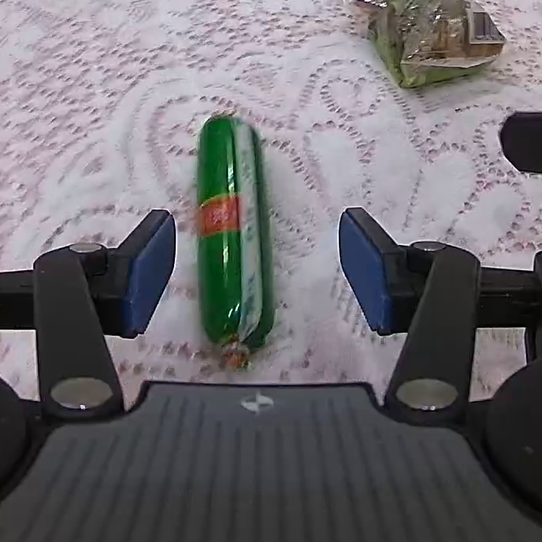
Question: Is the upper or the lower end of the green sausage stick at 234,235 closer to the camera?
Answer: lower

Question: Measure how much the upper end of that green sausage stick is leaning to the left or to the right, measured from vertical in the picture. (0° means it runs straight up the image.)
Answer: 3° left

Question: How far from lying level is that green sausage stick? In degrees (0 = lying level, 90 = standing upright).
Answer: 1°

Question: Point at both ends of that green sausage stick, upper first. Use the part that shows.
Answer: 228,114 and 240,355

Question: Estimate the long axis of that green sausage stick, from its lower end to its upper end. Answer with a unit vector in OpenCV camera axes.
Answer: x=-0.08, y=-0.90, z=0.44

